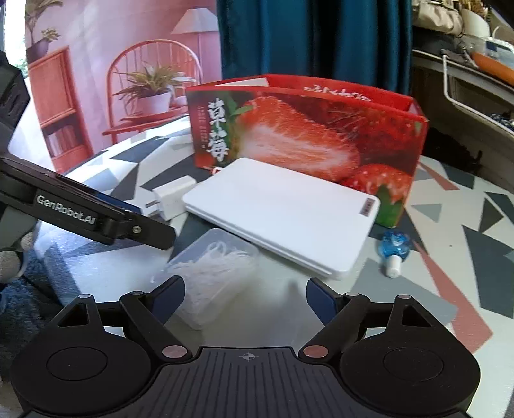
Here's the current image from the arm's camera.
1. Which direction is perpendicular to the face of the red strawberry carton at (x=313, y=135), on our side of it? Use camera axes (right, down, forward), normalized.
(-0.54, 0.49, -0.68)
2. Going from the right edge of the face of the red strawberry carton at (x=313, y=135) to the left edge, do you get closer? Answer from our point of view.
no
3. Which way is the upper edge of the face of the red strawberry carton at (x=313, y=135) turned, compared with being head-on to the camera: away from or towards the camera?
towards
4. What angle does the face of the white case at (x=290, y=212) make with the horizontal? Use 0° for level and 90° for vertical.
4 degrees
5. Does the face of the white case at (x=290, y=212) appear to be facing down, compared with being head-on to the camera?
no
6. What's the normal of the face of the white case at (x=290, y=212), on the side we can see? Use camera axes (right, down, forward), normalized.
(-0.07, -0.79, -0.61)
